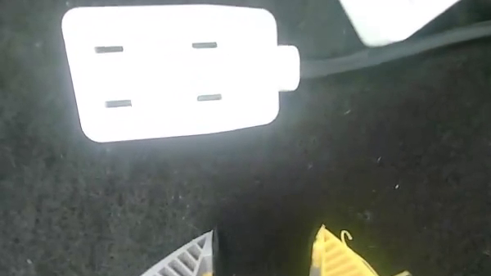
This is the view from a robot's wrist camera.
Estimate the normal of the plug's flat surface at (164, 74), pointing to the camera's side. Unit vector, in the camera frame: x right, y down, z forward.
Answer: x=0.16, y=0.16, z=-0.97
